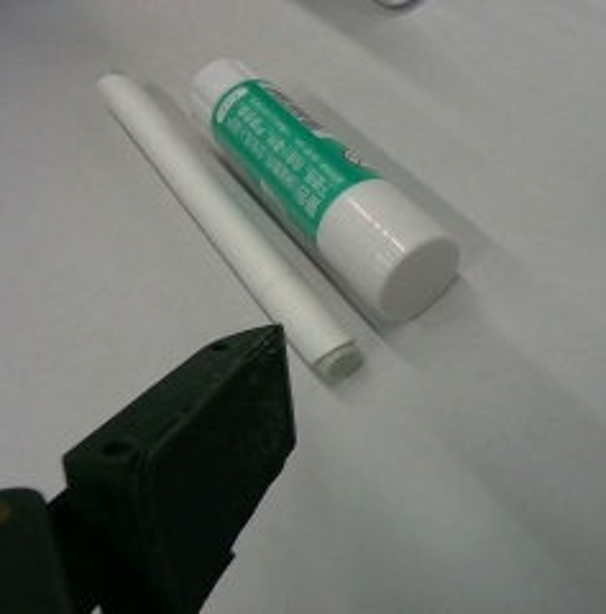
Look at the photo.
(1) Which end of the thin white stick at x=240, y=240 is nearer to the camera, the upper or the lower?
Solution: lower
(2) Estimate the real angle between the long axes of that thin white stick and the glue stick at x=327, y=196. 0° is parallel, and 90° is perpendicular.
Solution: 3°
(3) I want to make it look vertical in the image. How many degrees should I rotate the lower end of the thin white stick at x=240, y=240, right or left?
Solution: turn it 40° left
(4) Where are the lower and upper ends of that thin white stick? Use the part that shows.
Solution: x=350, y=373 and x=104, y=76
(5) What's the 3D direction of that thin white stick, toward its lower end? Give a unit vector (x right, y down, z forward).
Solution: [0.50, 0.63, -0.60]
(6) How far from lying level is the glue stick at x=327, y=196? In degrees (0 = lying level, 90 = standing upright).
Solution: 2°
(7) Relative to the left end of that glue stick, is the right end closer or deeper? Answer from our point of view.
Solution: closer
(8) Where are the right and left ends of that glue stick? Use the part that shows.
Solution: x=435, y=299 and x=199, y=74
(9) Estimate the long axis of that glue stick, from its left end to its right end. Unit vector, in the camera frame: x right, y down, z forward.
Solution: [0.54, 0.63, -0.56]
